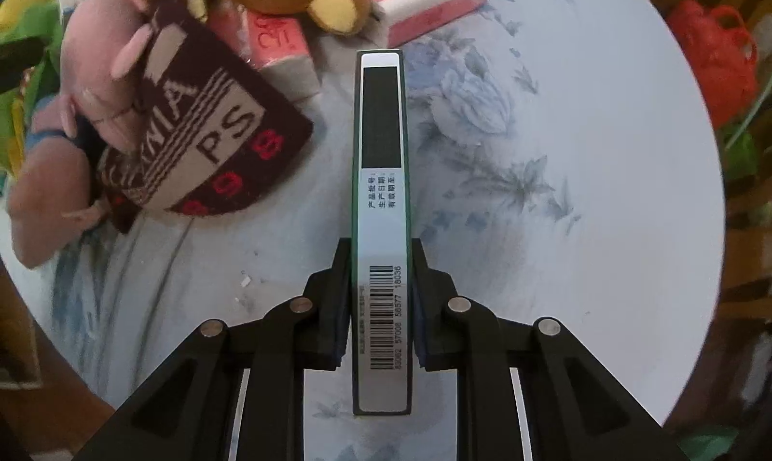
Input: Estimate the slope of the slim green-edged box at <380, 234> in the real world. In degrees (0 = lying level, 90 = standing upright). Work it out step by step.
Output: Ends: upper <378, 49>; lower <382, 415>
Axis, lower to upper (right, down, forward): x=-0.02, y=-0.99, z=0.14
Up: x=-0.01, y=-0.13, z=-0.99
Result: 1°.
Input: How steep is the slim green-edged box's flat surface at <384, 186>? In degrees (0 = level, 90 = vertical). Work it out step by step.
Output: Normal (right, down, forward): x=0.00, y=-0.13, z=-0.99
Up: x=-0.01, y=-0.13, z=-0.99
Result: 0°.
